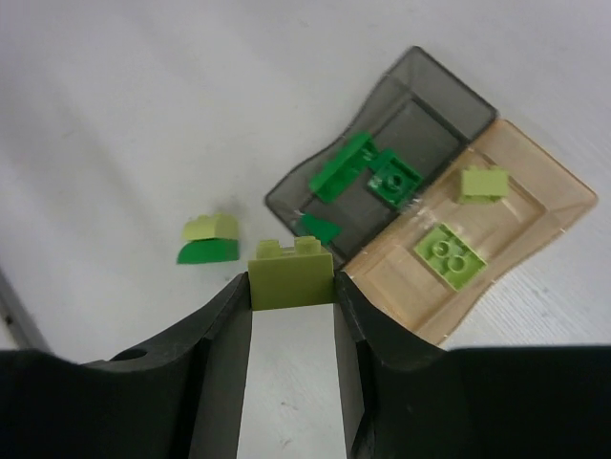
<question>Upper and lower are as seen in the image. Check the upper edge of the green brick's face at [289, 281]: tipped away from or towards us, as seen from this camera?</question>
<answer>towards</answer>
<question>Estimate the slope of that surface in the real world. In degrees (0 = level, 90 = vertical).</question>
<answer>21°</answer>
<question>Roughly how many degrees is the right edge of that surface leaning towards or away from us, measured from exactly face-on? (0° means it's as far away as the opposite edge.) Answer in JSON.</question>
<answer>{"direction": "away", "degrees": 3}</answer>
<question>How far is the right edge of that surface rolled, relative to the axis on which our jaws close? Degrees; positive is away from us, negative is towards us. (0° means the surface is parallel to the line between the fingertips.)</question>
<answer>6</answer>
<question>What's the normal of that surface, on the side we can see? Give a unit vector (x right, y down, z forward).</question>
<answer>x=0.09, y=0.07, z=-0.99</answer>
